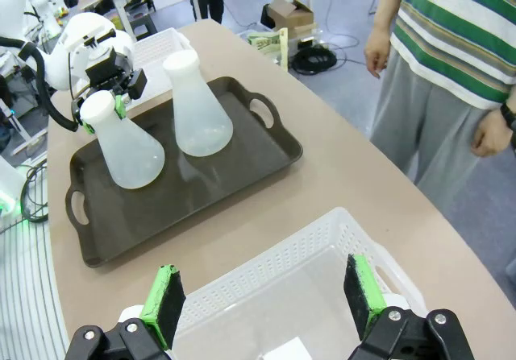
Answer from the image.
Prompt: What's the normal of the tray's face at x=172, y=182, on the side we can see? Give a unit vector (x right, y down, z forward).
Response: [-0.11, -0.58, -0.81]

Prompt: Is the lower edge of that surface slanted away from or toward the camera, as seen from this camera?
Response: toward

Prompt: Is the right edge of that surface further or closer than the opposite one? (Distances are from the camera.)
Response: closer

